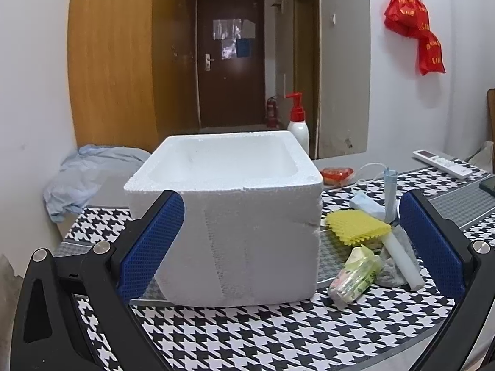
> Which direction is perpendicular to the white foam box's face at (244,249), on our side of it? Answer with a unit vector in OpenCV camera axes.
[0.03, 0.46, -0.89]
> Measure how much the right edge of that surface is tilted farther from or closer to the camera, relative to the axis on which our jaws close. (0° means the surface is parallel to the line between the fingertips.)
farther from the camera by 10 degrees
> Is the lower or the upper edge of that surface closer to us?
the upper edge
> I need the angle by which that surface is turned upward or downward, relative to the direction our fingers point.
upward by 3 degrees
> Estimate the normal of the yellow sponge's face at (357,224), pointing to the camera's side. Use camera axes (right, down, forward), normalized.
[-0.10, -0.97, -0.21]
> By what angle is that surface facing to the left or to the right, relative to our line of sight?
to the left by 6 degrees
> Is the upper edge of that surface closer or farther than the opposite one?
farther
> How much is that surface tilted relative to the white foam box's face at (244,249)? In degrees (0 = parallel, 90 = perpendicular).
75 degrees
